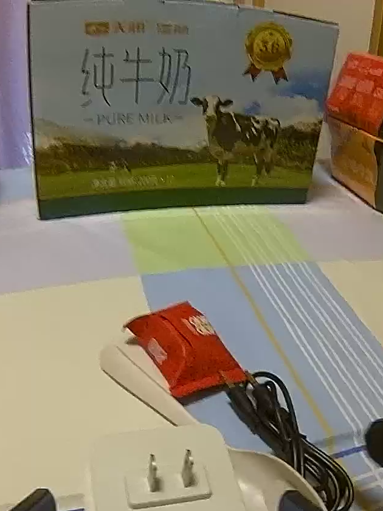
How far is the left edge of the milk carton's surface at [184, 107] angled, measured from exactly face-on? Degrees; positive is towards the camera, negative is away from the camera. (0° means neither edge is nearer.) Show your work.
Normal (right, down, forward): x=0.31, y=0.48, z=-0.82
Result: 18
